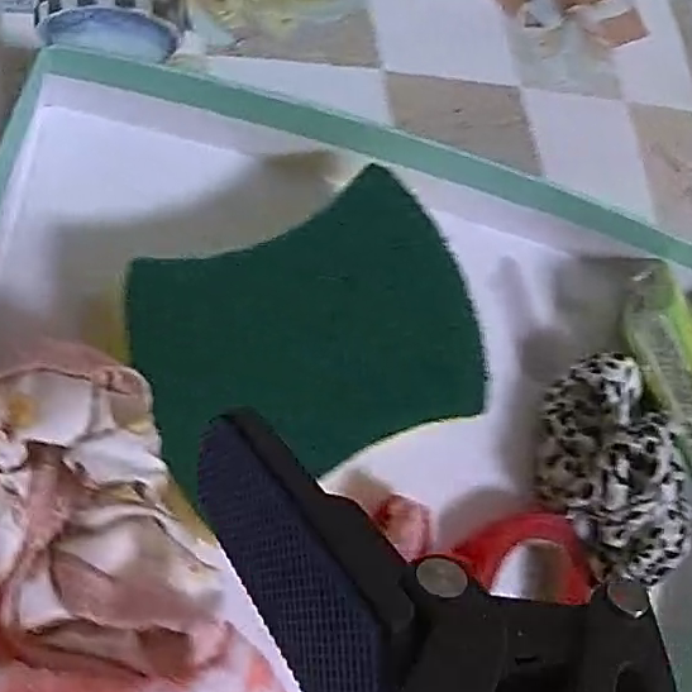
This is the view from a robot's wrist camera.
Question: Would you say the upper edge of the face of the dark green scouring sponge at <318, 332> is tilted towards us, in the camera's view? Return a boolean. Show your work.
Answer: Normal (right, down, forward): x=0.43, y=-0.19, z=-0.88
Result: false

